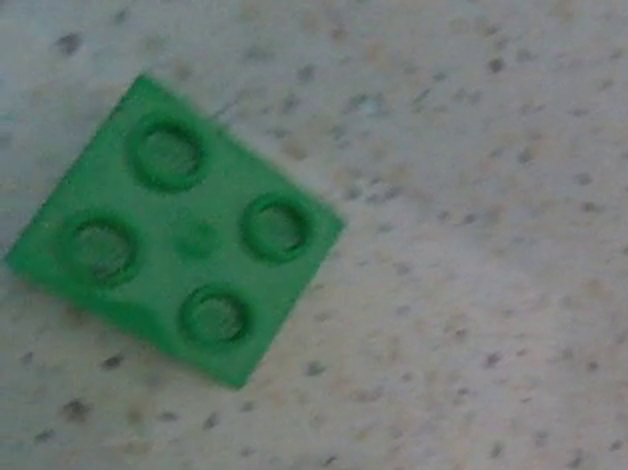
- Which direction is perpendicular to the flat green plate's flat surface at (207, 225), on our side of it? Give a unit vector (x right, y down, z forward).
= (0.20, -0.14, -0.97)
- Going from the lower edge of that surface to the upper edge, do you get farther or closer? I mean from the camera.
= Farther
